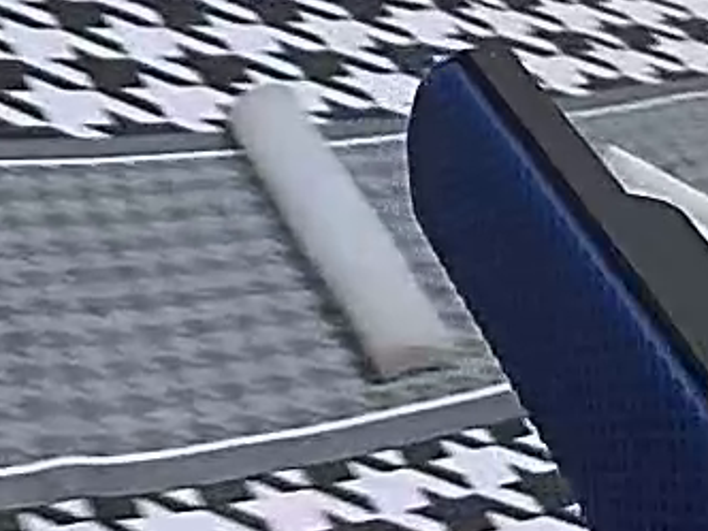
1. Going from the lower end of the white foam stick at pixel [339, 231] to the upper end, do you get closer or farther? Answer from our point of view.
farther
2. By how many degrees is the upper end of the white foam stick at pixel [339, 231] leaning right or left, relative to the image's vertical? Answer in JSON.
{"direction": "left", "degrees": 31}
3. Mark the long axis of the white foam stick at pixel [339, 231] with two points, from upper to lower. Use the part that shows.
[252, 89] and [423, 373]
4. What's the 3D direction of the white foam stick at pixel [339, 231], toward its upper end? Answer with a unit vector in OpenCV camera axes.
(-0.41, -0.67, 0.62)
